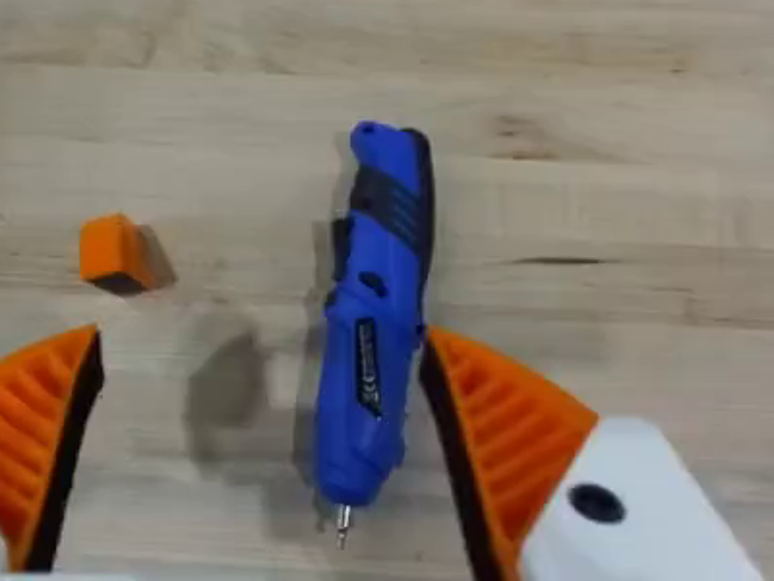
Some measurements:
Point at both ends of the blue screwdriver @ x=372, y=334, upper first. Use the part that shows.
x=403, y=125 and x=339, y=546
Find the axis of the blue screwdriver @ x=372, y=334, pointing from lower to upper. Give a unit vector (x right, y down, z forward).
[0.14, -0.98, 0.14]
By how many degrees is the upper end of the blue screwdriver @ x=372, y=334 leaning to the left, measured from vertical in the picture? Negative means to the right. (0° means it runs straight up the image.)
-9
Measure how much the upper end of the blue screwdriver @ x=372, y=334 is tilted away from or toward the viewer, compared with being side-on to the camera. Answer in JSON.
{"direction": "away", "degrees": 5}
